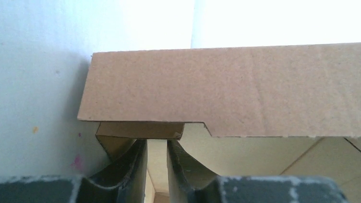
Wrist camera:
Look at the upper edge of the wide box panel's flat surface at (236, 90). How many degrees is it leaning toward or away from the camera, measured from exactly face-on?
29° away
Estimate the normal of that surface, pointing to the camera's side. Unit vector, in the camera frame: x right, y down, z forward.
[0.06, -0.43, -0.90]
